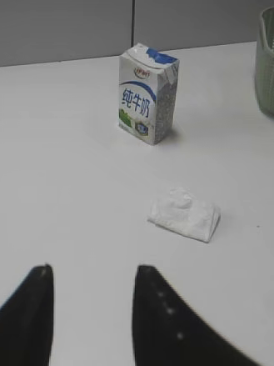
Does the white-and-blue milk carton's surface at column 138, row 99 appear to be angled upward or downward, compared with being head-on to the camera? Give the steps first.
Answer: Normal (right, down, forward): (-0.67, 0.45, -0.58)
Result: down
